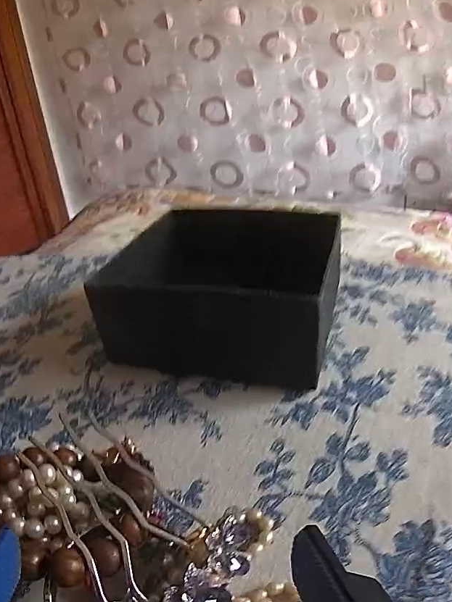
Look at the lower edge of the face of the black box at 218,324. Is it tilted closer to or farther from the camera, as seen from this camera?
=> farther from the camera
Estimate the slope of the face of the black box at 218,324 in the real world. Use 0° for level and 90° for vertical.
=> 90 degrees
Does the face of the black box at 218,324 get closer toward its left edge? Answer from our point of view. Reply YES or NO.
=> NO
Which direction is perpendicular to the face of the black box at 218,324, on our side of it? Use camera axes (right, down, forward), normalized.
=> [-0.29, 0.50, -0.82]
